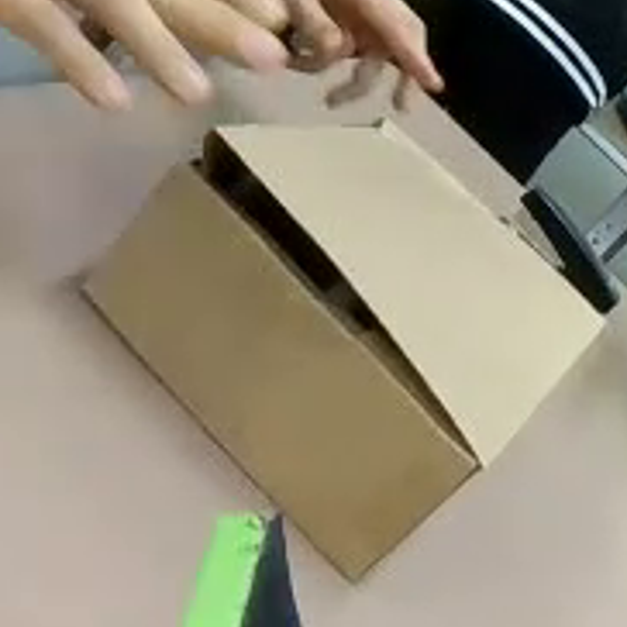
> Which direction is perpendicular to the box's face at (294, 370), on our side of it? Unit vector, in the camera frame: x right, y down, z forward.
x=-0.36, y=0.21, z=-0.91
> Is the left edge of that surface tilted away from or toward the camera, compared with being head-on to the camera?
away
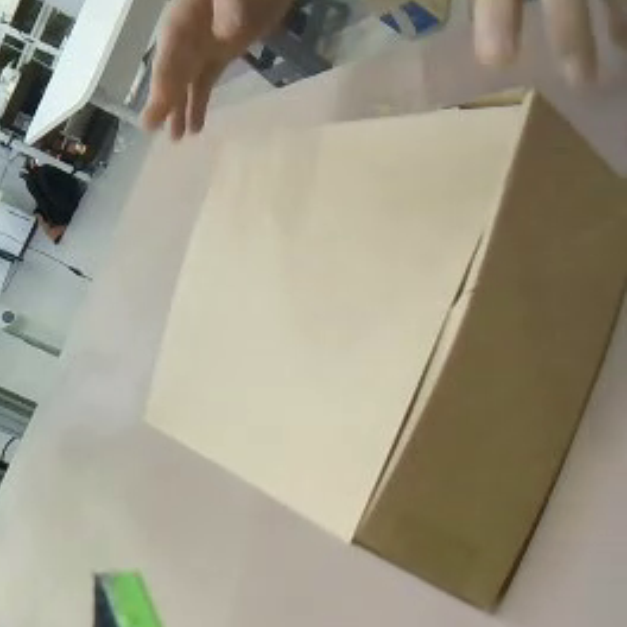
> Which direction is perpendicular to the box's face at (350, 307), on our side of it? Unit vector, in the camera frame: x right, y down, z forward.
x=-0.77, y=-0.40, z=-0.50
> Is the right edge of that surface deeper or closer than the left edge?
closer
